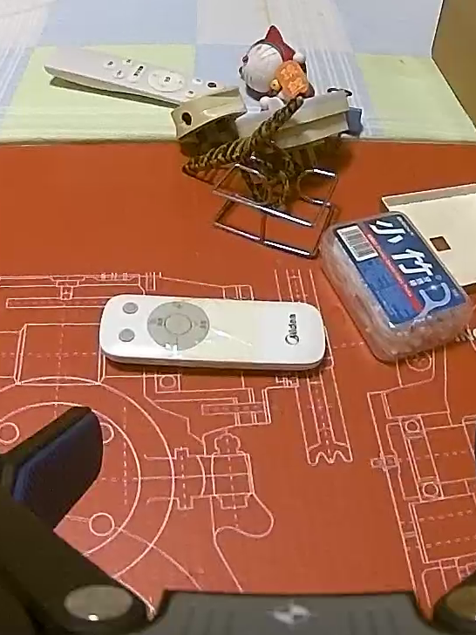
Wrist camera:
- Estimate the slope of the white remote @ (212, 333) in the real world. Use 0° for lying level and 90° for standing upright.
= 1°
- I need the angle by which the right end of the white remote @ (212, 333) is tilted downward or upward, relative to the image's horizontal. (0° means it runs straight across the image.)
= 2° down
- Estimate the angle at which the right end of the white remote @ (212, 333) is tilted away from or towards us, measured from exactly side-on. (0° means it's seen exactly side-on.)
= 1° away
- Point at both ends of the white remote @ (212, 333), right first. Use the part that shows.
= (326, 336) and (99, 329)
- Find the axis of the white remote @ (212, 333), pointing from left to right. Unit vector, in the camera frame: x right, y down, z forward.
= (1.00, 0.03, 0.06)
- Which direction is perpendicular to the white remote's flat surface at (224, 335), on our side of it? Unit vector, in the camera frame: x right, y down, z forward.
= (0.07, -0.59, -0.81)
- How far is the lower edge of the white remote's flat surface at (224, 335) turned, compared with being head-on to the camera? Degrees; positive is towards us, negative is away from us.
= 35
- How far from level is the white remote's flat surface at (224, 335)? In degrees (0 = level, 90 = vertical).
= 1°
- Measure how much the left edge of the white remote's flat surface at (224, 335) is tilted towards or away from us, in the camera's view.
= 3° towards
